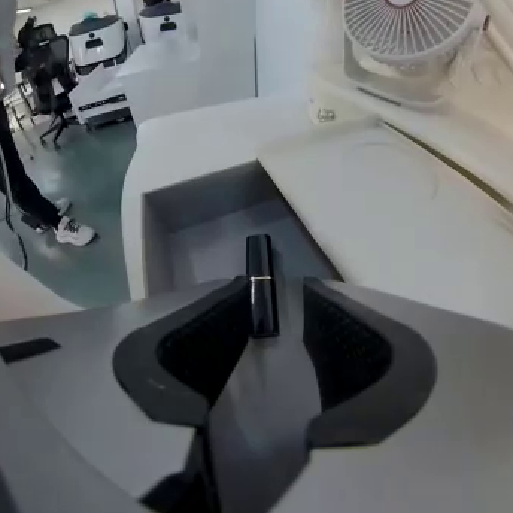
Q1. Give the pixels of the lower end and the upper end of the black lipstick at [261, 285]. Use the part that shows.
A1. [268, 337] and [256, 235]

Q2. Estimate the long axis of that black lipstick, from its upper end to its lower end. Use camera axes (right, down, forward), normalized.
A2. x=0.10, y=0.89, z=-0.44

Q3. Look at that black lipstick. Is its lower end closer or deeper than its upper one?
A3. closer

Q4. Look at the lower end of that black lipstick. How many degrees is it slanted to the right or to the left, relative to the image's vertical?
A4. right by 7 deg

